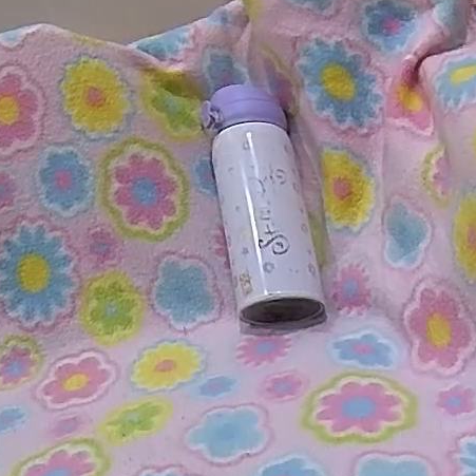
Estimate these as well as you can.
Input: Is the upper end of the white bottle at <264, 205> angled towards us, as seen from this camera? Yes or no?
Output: no
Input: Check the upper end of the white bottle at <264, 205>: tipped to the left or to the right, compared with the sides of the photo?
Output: left
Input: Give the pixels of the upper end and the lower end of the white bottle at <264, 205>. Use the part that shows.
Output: <238, 84> and <285, 328>
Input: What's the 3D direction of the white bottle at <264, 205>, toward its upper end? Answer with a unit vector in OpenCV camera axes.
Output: (-0.12, -0.88, 0.45)
